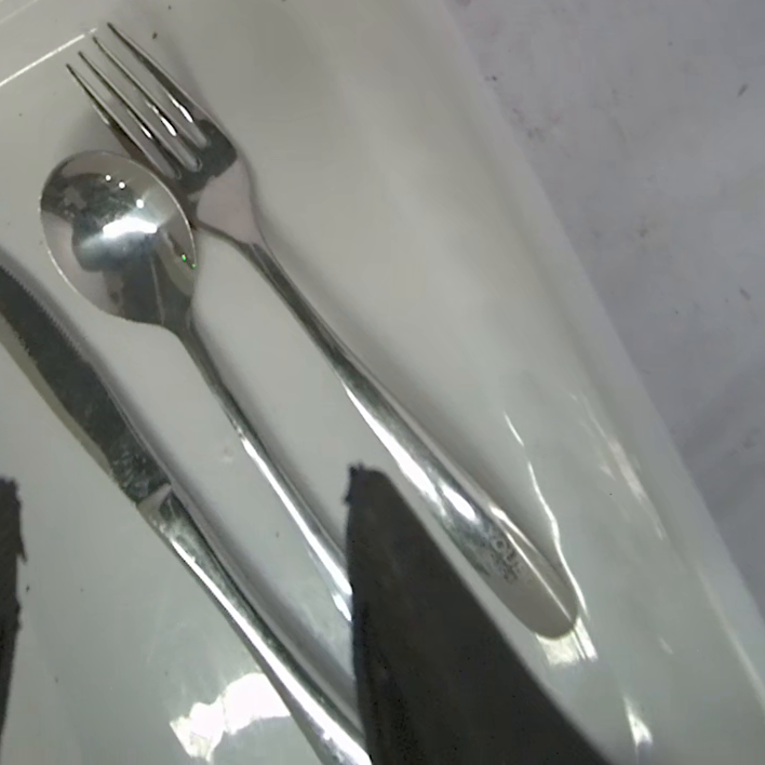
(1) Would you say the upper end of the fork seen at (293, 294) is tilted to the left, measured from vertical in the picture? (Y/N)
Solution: Y
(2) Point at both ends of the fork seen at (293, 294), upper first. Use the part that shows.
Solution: (91, 31) and (559, 639)
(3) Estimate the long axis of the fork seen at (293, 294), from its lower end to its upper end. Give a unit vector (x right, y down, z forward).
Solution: (-0.62, -0.75, -0.22)
